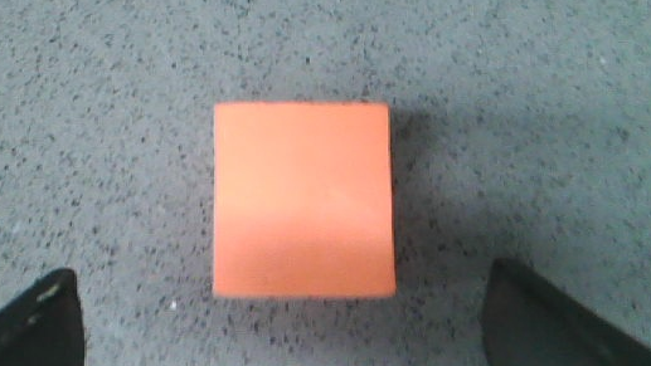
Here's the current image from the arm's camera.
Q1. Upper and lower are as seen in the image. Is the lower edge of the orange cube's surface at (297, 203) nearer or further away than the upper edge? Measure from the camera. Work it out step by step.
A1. Normal (right, down, forward): x=0.12, y=-0.21, z=-0.97
Result: nearer

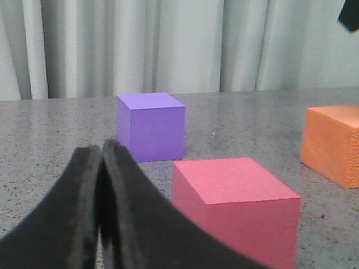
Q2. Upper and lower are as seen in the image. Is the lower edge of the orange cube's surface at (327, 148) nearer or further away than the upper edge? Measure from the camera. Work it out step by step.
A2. Normal (right, down, forward): x=-0.93, y=0.11, z=-0.35
Result: further away

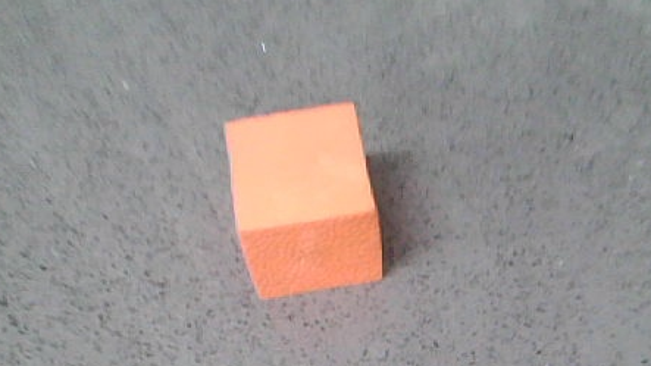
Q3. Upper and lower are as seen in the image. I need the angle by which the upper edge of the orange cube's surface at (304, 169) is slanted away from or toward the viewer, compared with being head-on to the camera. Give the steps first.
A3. Normal (right, down, forward): x=-0.07, y=-0.62, z=-0.78
Result: away from the viewer by 40 deg

